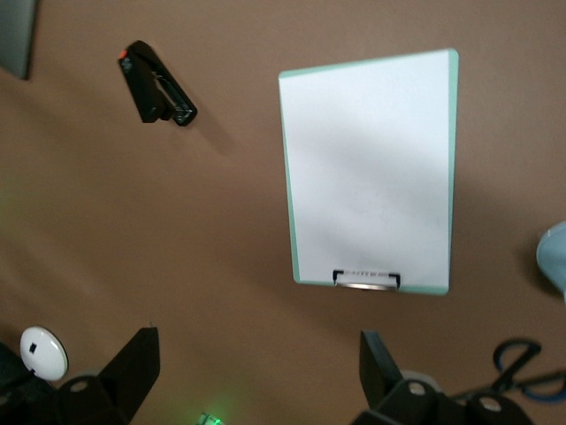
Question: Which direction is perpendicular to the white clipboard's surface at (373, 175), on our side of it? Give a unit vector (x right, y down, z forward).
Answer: x=-0.34, y=0.24, z=-0.91

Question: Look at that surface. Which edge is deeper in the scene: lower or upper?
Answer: The lower edge

